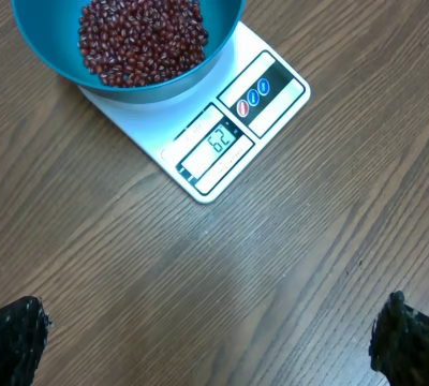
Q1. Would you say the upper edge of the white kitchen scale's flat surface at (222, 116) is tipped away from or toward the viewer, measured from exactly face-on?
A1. away

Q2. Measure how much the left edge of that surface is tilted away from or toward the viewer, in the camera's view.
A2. 6° toward

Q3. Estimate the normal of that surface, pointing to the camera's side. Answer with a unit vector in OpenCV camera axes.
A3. x=0.08, y=-0.08, z=-0.99

